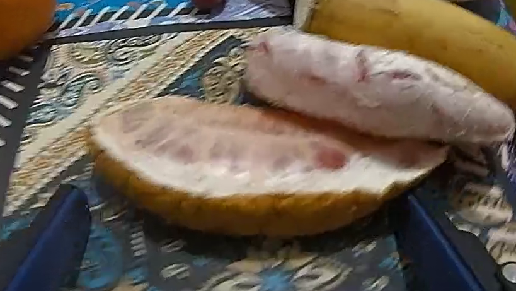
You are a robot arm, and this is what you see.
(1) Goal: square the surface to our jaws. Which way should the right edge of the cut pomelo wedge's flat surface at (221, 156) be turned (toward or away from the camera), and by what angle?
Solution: 0°
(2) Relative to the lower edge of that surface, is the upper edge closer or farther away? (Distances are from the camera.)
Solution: Farther away
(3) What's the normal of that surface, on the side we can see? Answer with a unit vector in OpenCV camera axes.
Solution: x=0.04, y=-0.64, z=-0.77
